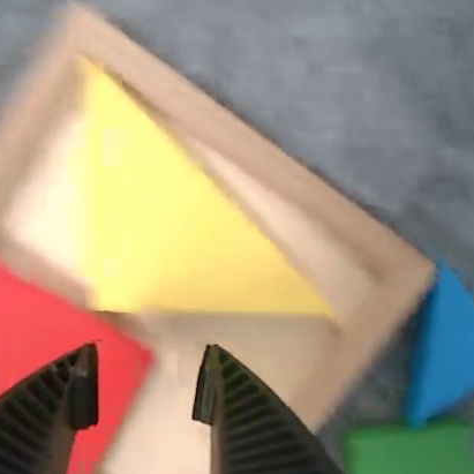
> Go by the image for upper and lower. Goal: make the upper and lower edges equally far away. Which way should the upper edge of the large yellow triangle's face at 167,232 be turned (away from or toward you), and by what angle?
Turn it away from me by 3°.
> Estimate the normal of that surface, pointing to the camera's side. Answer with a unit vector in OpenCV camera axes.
[0.18, 0.05, -0.98]
